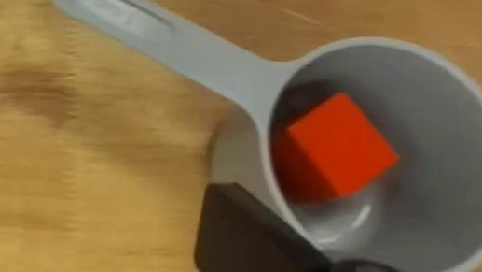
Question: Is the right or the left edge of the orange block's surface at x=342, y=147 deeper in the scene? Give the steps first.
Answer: Normal (right, down, forward): x=0.41, y=-0.18, z=-0.89
Result: right

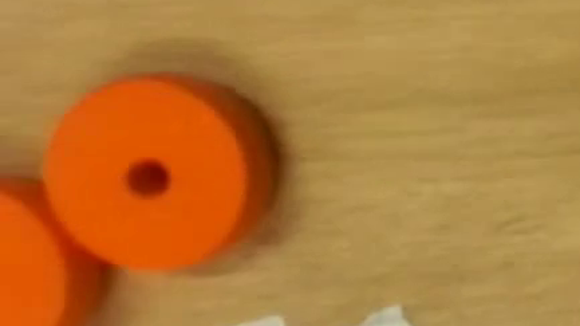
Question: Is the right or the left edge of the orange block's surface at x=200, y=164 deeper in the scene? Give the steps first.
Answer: Normal (right, down, forward): x=-0.40, y=0.19, z=-0.90
Result: left

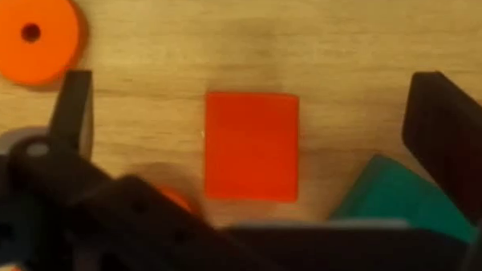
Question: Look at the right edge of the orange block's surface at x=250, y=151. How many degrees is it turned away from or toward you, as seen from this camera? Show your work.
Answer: Normal (right, down, forward): x=0.00, y=0.11, z=-0.99
Result: away by 1°

